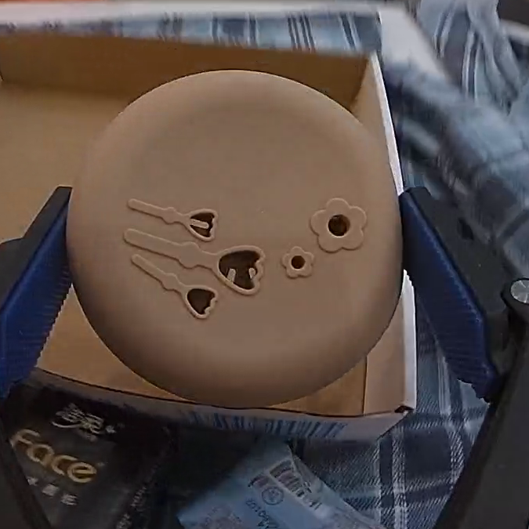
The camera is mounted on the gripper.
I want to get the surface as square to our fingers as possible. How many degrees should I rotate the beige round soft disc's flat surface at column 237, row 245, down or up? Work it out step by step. Normal (right, down, forward): x=0.11, y=-0.05, z=-0.99
Fingers: x=-0.04, y=-0.62, z=0.78
Result: turn it 41° down
